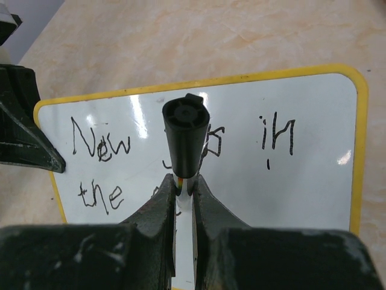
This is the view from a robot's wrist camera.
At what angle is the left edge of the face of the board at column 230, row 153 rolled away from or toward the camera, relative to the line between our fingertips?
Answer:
21 deg away
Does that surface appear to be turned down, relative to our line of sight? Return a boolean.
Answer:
True
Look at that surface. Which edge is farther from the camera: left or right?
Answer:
Left
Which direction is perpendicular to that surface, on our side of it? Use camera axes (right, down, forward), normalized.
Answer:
[-0.36, 0.25, -0.90]
